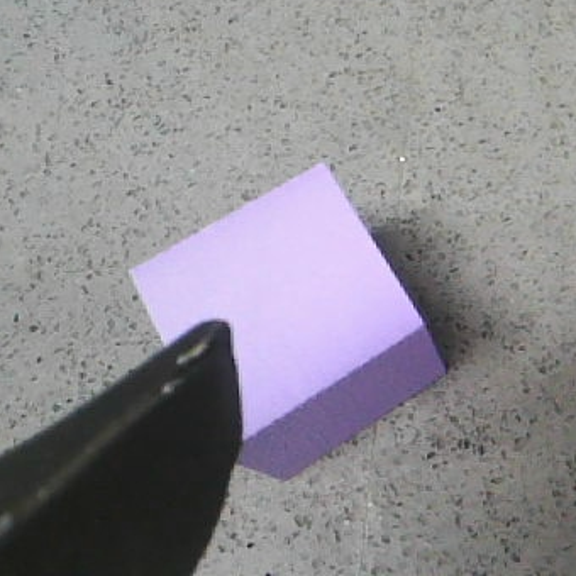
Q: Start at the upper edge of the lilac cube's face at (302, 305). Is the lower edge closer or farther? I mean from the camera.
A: Closer.
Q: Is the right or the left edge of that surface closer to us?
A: Right.
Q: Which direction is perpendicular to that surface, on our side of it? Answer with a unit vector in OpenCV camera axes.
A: (-0.25, -0.30, -0.92)
